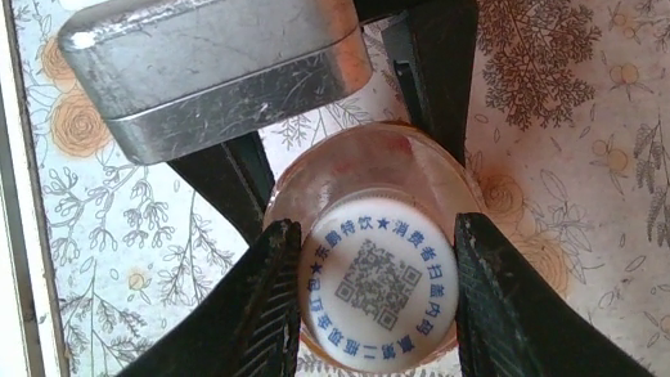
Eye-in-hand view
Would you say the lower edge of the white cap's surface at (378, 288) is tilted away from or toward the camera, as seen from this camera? away from the camera
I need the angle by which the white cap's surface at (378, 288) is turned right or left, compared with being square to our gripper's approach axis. left by 2°
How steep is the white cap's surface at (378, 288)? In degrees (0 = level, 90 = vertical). 3°
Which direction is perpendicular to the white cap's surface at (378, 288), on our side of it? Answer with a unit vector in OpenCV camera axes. [-0.10, 0.19, -0.98]
